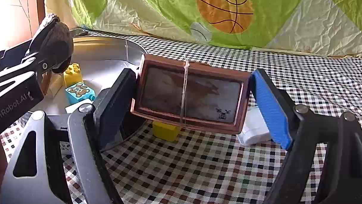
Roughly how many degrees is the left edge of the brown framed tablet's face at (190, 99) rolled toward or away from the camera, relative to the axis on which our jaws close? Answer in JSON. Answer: {"direction": "away", "degrees": 1}
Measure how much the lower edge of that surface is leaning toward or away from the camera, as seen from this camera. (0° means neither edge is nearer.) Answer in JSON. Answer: {"direction": "away", "degrees": 7}
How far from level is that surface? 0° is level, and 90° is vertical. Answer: 59°
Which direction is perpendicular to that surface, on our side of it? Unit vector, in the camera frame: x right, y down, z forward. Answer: x=-0.08, y=0.13, z=-0.99
